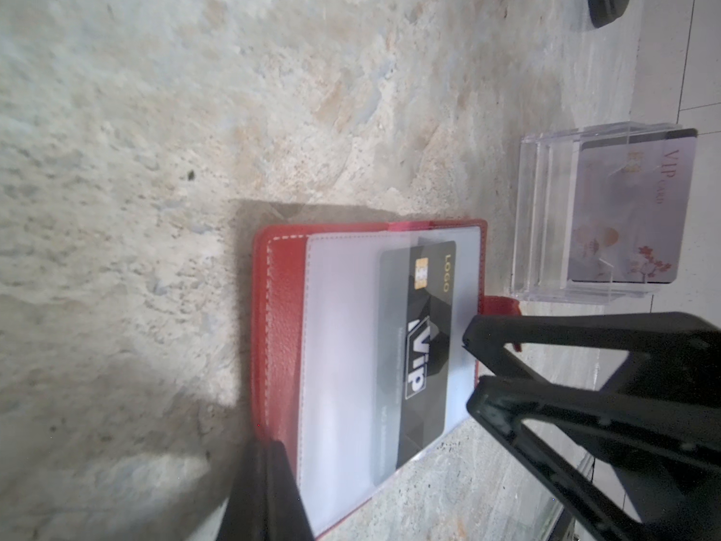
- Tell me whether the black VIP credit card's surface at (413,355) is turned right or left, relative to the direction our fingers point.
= right
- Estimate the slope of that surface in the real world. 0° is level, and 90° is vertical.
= 1°
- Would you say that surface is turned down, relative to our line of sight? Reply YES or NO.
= YES
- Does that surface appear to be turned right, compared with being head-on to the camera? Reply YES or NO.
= YES
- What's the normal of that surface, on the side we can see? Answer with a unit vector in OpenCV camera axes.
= (0.79, 0.11, -0.60)
